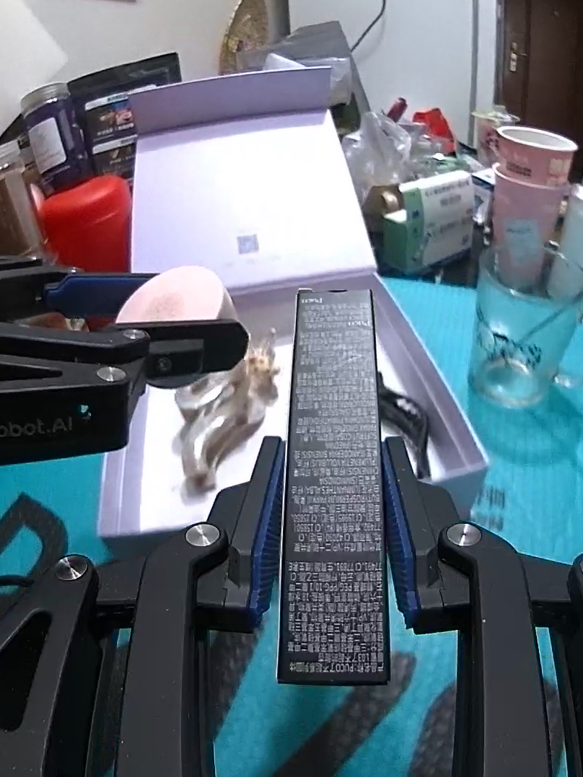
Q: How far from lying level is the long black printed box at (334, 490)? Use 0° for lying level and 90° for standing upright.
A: 14°
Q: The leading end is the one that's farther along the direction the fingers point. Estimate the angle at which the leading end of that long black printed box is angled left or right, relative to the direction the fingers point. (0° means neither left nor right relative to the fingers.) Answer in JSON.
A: {"direction": "right", "degrees": 2}
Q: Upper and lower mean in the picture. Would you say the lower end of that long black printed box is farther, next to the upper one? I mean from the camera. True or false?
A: False
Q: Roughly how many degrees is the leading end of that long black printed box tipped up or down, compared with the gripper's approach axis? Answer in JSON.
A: {"direction": "up", "degrees": 36}
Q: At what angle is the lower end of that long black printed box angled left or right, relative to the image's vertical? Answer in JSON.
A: {"direction": "left", "degrees": 2}
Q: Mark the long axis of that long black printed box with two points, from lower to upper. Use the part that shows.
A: (327, 685) and (340, 291)
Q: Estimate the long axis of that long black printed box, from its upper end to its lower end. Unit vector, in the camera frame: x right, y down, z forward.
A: [-0.09, 0.85, -0.52]
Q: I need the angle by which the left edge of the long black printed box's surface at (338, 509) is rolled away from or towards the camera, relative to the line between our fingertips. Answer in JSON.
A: {"direction": "away", "degrees": 3}
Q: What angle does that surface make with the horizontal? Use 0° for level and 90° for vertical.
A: 14°
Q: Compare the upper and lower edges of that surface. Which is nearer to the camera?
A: The lower edge
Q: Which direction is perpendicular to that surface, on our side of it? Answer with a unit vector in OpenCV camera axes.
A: [-0.13, -0.53, -0.84]
